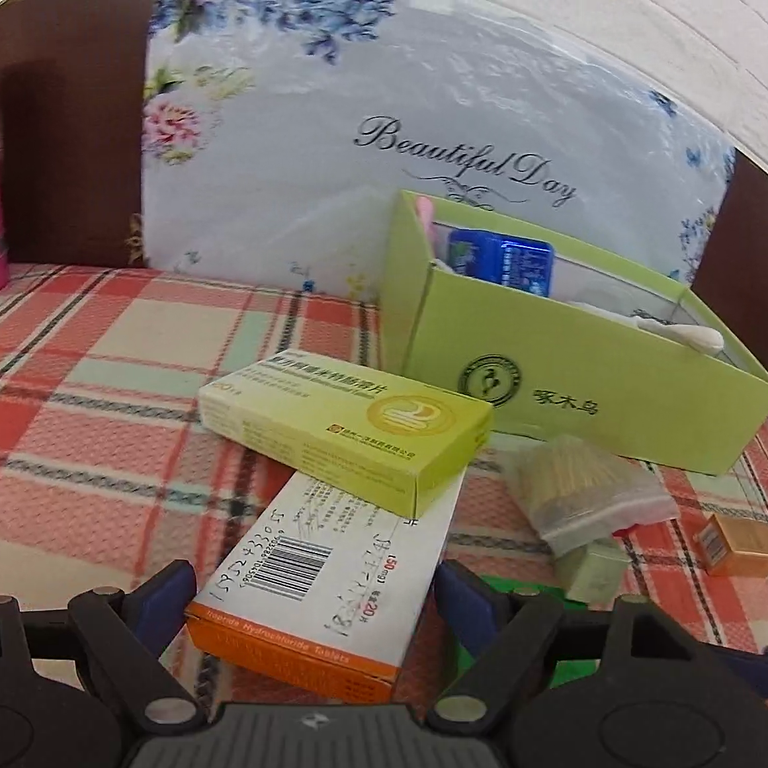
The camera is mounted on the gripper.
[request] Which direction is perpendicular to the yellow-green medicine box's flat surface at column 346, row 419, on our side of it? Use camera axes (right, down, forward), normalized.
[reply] [-0.02, -0.93, -0.38]
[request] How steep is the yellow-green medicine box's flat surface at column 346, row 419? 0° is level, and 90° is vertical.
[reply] 20 deg
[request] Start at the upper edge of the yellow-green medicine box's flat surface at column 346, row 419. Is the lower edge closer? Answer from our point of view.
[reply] yes
